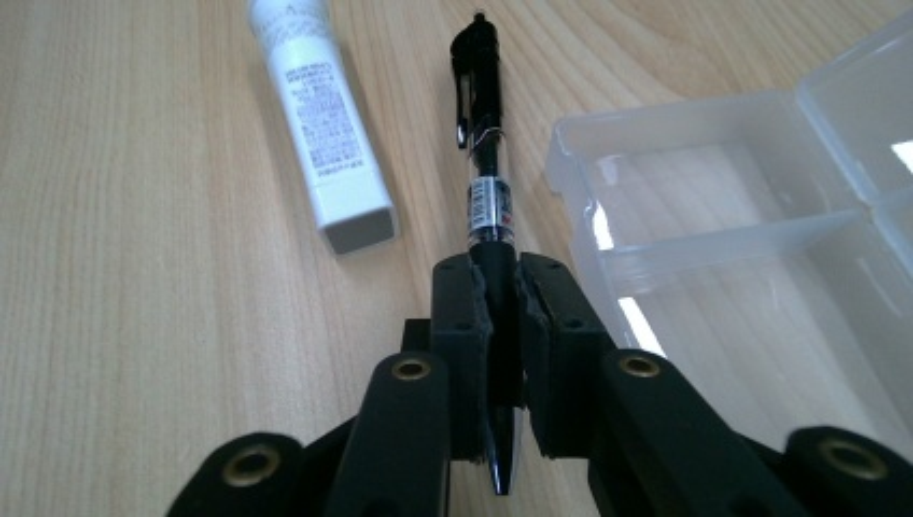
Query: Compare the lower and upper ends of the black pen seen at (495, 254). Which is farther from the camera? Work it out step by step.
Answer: Ends: upper (472, 14); lower (518, 493)
Axis, lower to upper (right, down, forward): (-0.05, -0.90, 0.43)
Result: Upper.
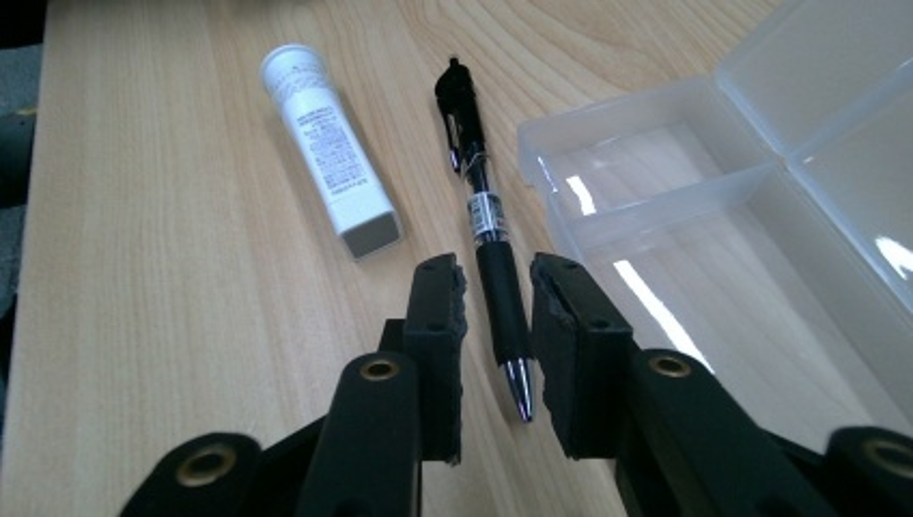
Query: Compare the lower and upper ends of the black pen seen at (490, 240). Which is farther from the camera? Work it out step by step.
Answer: Ends: upper (449, 57); lower (529, 421)
Axis, lower to upper (right, down, forward): (-0.15, -0.86, 0.49)
Result: Upper.
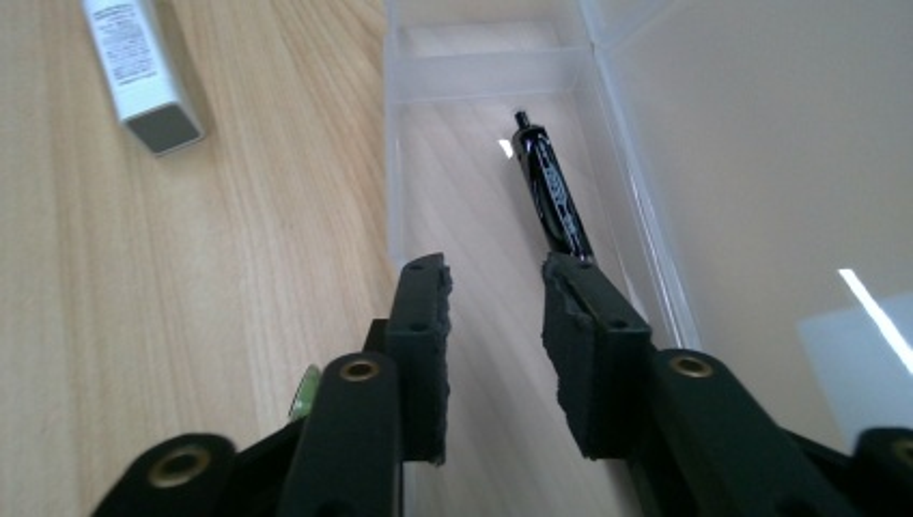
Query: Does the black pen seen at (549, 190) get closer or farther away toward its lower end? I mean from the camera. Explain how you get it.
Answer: Ends: lower (578, 267); upper (519, 112)
Axis, upper to lower (right, down, forward): (0.27, 0.91, -0.31)
Result: Closer.
